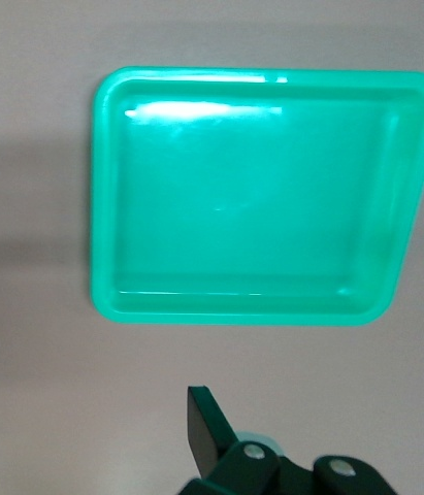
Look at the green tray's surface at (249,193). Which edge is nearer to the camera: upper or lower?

Upper.

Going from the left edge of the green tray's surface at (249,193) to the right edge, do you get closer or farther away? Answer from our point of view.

Farther away.

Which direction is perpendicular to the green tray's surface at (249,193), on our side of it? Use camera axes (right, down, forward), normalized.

(0.26, 0.31, -0.92)

